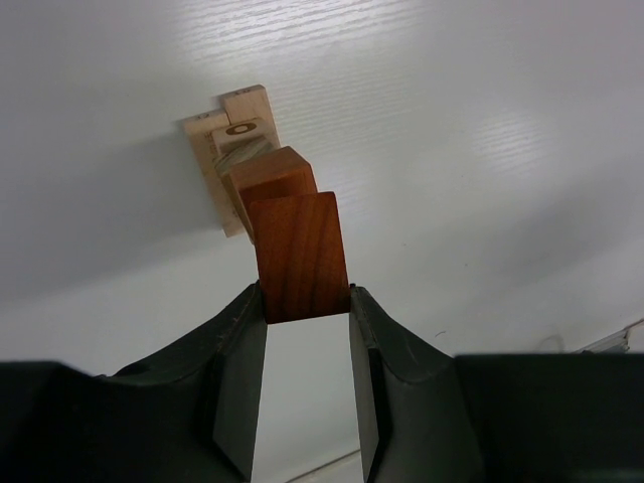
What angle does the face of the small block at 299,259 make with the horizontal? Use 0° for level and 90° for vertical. 33 deg.
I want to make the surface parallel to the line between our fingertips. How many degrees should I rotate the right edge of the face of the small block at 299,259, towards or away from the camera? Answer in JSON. {"turn": "towards", "degrees": 8}
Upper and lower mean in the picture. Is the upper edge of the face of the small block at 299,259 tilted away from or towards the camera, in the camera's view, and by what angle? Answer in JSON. {"direction": "none", "degrees": 0}
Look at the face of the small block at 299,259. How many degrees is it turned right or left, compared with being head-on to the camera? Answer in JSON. {"direction": "right", "degrees": 4}
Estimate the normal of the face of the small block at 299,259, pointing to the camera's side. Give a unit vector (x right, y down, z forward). x=0.13, y=-0.04, z=-0.99
